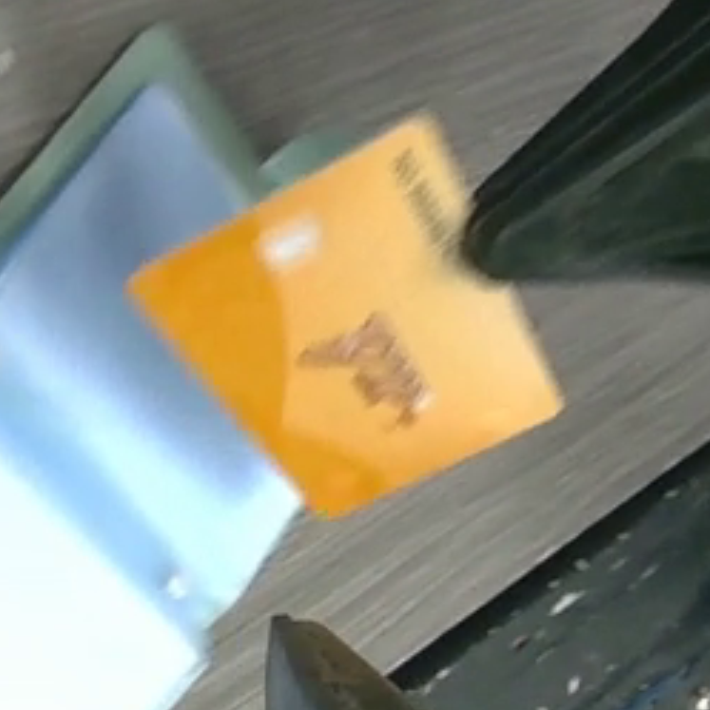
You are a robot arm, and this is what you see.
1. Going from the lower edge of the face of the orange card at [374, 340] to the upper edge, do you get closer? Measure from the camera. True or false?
true
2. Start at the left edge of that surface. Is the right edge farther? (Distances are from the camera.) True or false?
true
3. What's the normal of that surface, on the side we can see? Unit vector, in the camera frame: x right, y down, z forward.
(0.36, 0.43, -0.83)
